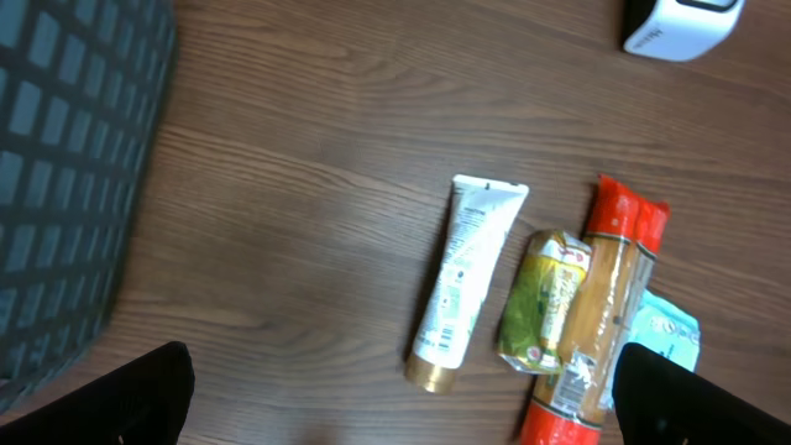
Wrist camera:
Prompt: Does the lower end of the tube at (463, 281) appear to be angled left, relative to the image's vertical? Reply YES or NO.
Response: YES

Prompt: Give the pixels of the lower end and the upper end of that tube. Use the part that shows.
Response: (429, 391) and (495, 177)

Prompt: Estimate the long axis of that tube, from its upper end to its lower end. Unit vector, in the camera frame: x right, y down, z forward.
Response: x=-0.32, y=0.94, z=-0.14

